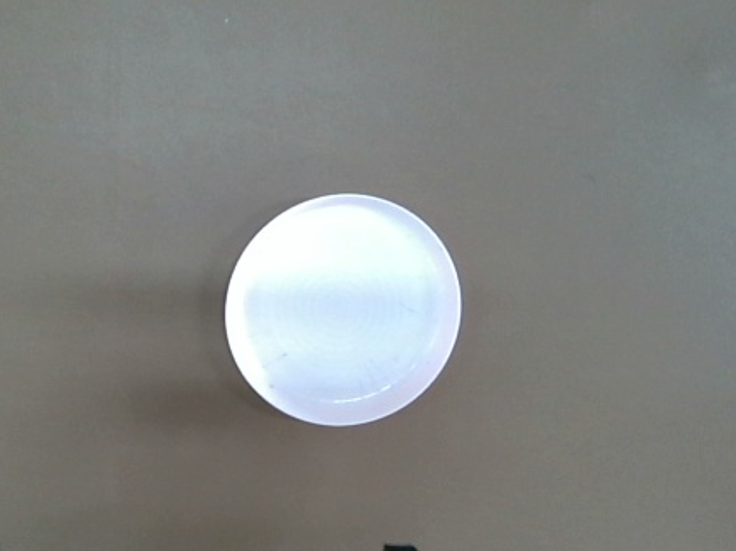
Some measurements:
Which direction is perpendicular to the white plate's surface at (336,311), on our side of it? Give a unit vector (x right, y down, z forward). [0.22, 0.15, -0.96]
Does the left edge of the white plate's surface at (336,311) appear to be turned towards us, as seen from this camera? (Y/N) Y
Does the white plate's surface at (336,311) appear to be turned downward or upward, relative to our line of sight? downward
